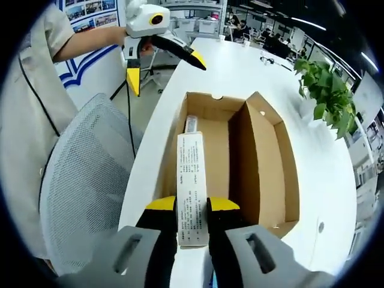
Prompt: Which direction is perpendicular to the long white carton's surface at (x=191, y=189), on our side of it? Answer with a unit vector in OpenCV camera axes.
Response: [-0.08, -0.49, -0.87]

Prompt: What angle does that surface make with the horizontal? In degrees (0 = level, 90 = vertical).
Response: 6°

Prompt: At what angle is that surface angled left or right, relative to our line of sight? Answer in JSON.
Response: {"direction": "left", "degrees": 5}

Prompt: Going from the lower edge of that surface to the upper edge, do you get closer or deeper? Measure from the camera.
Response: deeper

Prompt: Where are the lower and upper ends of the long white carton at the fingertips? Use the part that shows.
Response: (x=192, y=246) and (x=190, y=132)

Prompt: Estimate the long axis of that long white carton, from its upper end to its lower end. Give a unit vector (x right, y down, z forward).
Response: [0.01, 0.87, -0.50]

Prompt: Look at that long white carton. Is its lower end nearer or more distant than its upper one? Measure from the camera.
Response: nearer

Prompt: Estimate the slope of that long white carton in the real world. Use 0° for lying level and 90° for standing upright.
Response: 1°

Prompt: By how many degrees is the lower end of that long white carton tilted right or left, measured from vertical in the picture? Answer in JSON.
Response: {"direction": "right", "degrees": 1}

